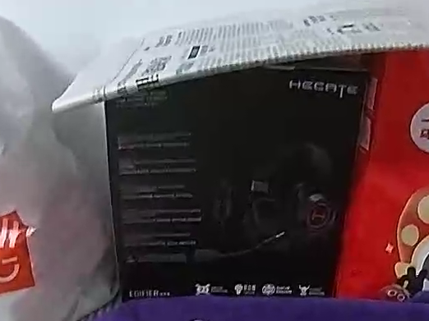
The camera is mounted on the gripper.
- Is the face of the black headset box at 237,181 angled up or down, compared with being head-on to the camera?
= down
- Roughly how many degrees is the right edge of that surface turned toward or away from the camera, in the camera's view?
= 2 degrees away from the camera
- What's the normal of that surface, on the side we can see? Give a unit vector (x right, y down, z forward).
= [0.00, 0.31, -0.95]
